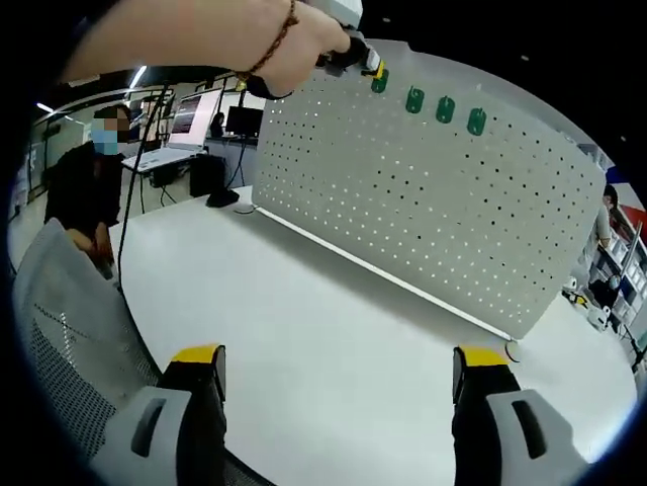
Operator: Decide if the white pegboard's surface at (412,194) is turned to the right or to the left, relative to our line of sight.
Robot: left
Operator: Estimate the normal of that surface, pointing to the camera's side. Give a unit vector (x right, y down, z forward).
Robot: x=-0.57, y=0.31, z=-0.77
